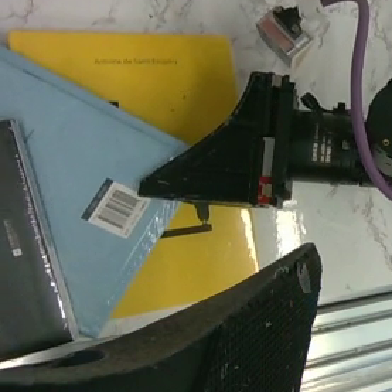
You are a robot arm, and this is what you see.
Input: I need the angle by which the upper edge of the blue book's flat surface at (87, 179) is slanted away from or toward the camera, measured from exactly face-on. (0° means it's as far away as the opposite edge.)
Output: 4 degrees away from the camera
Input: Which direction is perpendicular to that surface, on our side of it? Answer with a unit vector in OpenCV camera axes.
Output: x=0.04, y=-0.05, z=-1.00
